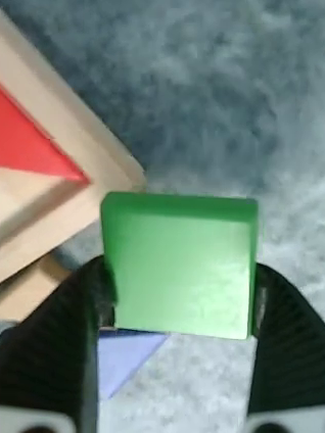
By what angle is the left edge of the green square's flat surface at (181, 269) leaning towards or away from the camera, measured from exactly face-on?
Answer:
away from the camera by 12 deg
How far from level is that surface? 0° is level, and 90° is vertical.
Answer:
8 deg
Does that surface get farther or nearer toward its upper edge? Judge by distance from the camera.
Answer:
nearer
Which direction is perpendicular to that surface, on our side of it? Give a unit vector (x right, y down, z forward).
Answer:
(-0.21, 0.45, -0.87)
